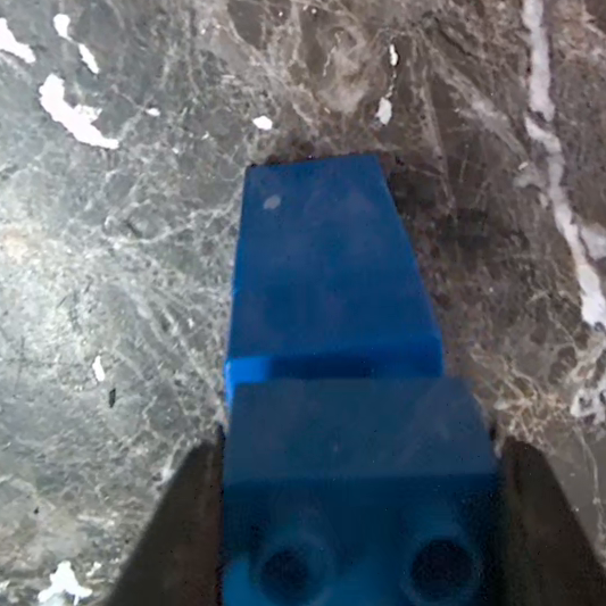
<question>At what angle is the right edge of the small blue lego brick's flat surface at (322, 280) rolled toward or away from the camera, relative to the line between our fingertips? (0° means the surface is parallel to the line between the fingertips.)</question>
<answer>toward by 3 degrees</answer>
